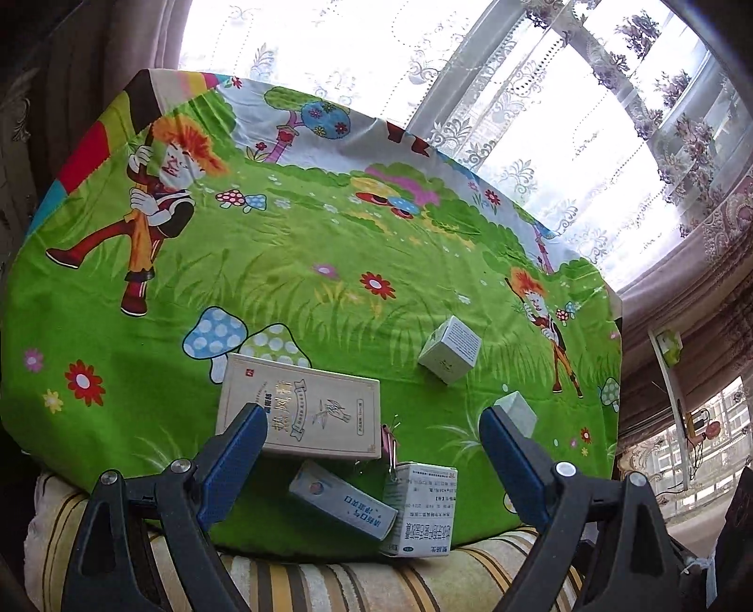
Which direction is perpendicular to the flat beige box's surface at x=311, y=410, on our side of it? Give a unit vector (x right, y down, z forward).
[0.46, -0.52, -0.72]
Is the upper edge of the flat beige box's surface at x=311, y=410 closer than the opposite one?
no
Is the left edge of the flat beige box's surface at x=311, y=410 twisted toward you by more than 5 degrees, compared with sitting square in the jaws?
yes
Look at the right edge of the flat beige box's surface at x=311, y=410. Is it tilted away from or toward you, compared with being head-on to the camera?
away
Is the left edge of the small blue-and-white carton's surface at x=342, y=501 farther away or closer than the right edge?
closer
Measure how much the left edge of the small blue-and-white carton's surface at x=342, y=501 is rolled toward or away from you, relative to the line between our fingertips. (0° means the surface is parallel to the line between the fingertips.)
toward by 24 degrees
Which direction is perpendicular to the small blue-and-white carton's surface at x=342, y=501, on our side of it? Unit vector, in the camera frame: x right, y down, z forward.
[0.43, -0.53, -0.73]
